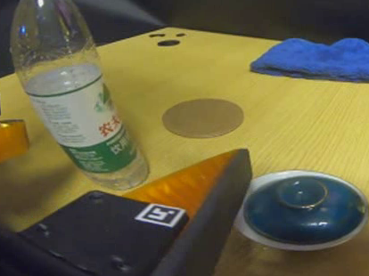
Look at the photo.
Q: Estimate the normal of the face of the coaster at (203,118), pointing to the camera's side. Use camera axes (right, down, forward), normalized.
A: [-0.18, -0.77, -0.61]
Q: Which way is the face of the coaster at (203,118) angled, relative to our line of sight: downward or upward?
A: Upward
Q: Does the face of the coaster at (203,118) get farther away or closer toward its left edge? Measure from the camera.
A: Farther away
